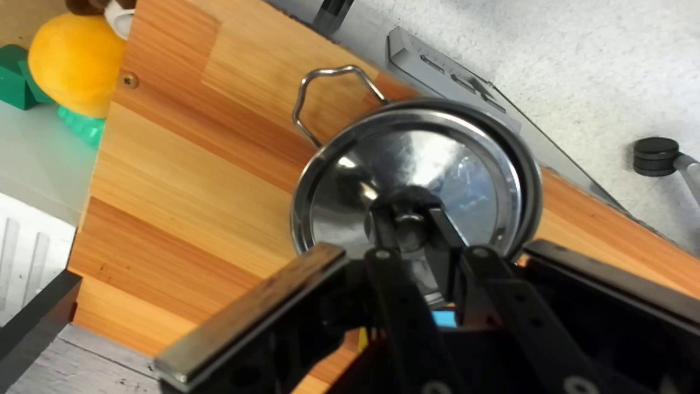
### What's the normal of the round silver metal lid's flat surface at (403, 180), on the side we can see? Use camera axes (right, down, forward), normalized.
[0.02, 0.34, -0.94]

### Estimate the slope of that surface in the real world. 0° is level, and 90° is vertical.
9°

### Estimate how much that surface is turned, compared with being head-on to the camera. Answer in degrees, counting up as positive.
-18

